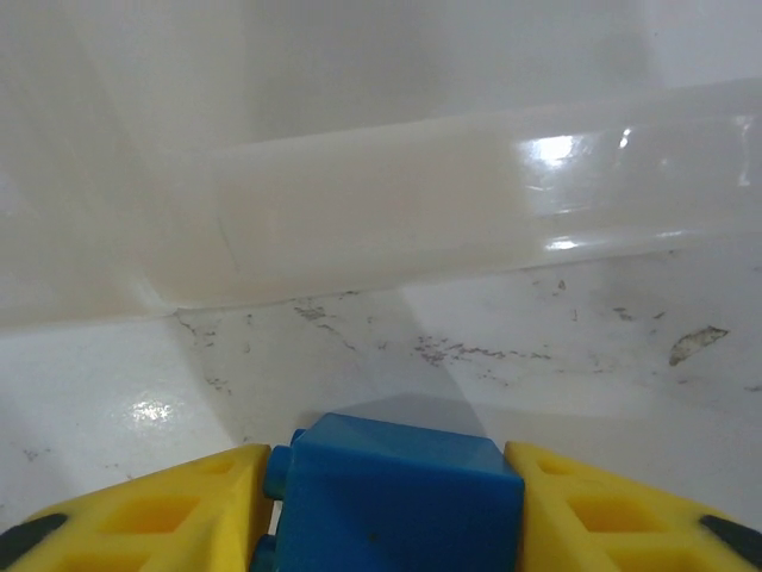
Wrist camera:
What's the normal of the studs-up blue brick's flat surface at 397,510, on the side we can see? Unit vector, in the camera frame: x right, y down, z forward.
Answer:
(-0.05, -0.12, -0.99)
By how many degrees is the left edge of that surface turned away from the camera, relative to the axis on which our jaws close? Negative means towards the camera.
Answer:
3
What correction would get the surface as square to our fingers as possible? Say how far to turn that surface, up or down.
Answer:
turn it 31° down
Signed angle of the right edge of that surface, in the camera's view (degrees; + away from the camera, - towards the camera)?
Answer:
-1
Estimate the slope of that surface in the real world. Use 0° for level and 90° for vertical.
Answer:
2°
